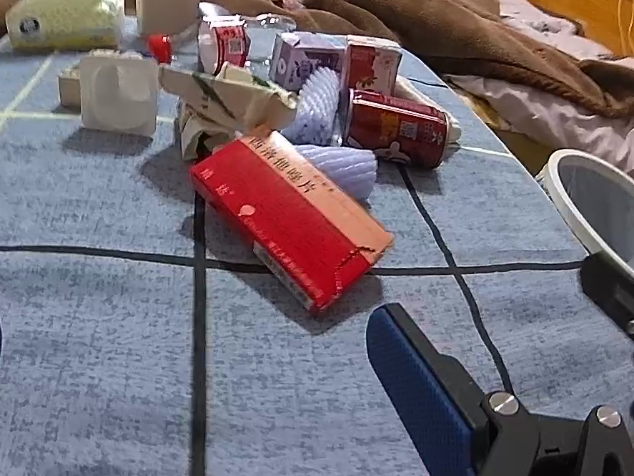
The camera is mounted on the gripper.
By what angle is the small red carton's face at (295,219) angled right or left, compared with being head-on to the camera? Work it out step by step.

Normal (right, down, forward): (0.15, -0.46, -0.88)
Result: 7° right

